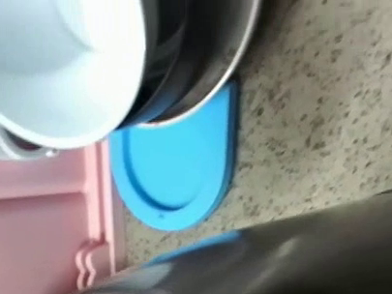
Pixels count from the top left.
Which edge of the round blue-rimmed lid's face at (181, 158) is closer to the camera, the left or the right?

right

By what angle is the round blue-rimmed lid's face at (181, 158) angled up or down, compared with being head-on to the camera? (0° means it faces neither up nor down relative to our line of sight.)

6 deg down

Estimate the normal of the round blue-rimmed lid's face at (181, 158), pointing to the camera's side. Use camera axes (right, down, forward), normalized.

[-0.68, 0.06, -0.73]

